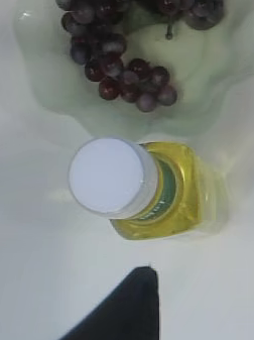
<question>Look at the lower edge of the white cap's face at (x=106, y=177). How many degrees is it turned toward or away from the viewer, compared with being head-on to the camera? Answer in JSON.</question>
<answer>{"direction": "toward", "degrees": 7}</answer>
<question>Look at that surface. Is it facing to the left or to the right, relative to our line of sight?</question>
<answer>Left</answer>
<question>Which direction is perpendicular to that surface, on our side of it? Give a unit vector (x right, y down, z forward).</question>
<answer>(-0.30, -0.13, -0.95)</answer>
